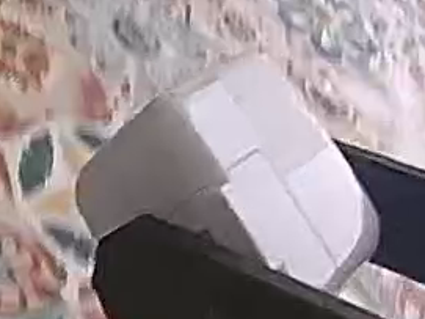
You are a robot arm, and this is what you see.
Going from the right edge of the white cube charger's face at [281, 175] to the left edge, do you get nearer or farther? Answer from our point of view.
Nearer
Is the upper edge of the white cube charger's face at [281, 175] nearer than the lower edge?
No
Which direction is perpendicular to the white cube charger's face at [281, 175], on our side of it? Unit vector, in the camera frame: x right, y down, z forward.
(0.66, -0.48, -0.57)
